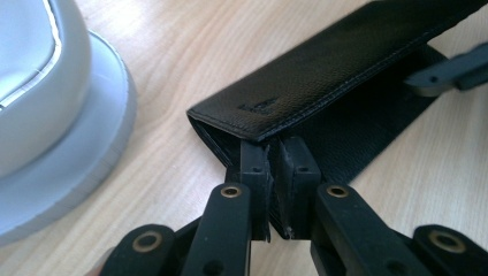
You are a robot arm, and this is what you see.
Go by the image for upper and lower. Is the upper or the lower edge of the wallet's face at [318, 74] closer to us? Lower
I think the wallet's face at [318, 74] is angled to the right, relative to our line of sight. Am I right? No
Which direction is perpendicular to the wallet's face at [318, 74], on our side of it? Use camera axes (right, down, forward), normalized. x=-0.35, y=-0.76, z=-0.55
